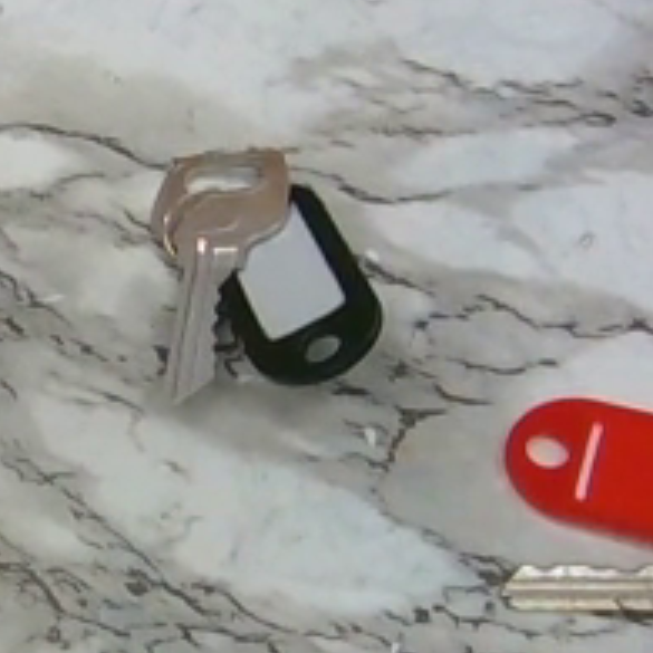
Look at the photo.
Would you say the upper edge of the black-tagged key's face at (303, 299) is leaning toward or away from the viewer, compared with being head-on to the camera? away from the viewer
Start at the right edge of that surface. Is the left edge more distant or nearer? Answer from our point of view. more distant
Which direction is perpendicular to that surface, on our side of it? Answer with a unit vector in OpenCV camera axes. [-0.37, -0.59, -0.72]
